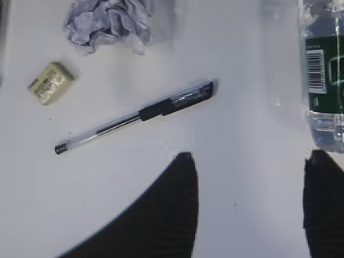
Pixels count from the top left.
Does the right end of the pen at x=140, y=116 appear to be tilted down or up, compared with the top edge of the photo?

Up

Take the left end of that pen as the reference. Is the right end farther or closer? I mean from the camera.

Closer

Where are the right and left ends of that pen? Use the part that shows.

x=215, y=87 and x=54, y=149

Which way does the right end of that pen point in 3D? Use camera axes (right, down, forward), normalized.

[0.87, -0.32, -0.37]

